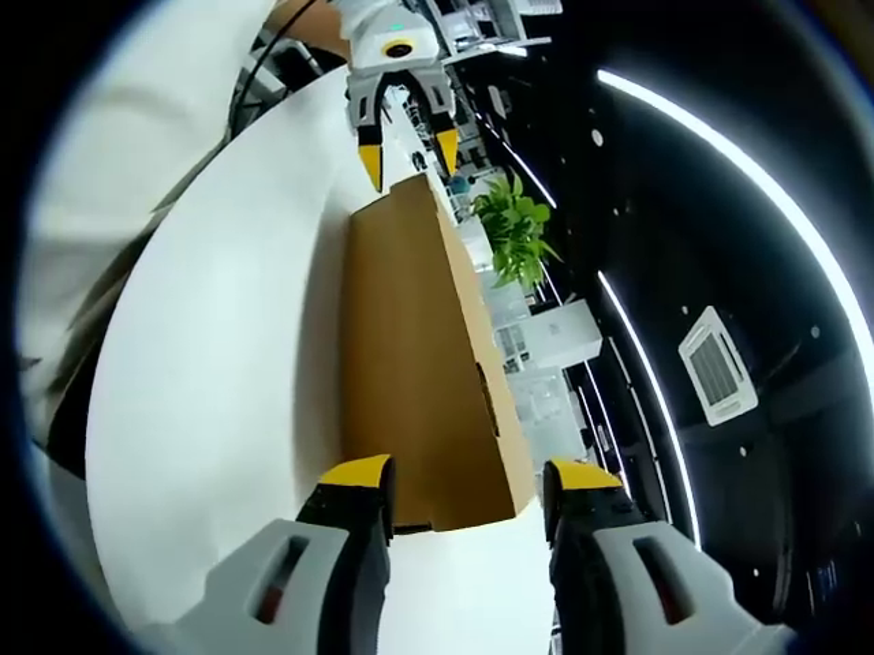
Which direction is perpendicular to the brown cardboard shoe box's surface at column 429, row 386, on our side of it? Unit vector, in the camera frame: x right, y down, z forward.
[-0.44, -0.43, -0.79]

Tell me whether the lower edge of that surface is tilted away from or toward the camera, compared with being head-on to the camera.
Toward.

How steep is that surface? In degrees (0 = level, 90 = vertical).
88°.

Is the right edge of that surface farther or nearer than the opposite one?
Nearer.

